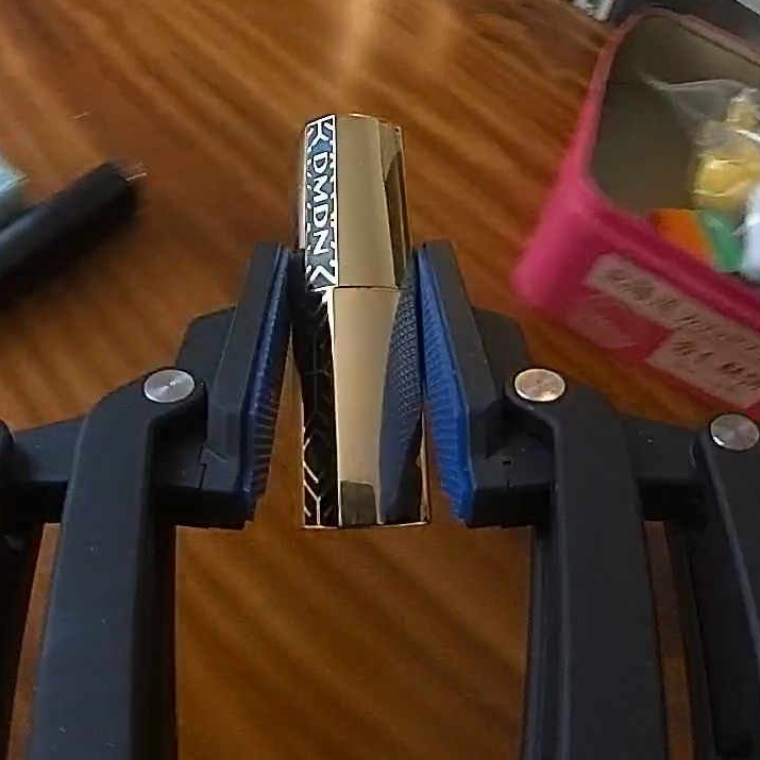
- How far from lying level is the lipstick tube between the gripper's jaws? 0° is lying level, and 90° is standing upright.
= 12°
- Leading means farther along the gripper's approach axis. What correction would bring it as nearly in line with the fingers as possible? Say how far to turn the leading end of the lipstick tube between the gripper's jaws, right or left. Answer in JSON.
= {"turn": "none", "degrees": 0}
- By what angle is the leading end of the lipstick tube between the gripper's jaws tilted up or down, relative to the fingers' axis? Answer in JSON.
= {"direction": "up", "degrees": 36}
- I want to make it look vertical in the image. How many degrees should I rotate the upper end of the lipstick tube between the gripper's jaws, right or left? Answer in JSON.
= {"turn": "right", "degrees": 1}
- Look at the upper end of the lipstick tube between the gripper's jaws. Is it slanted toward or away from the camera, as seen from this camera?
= away
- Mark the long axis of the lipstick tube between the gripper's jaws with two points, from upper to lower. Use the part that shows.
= (x=354, y=114) and (x=360, y=527)
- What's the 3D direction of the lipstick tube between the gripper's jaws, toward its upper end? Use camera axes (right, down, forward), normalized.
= x=-0.03, y=-0.97, z=0.24
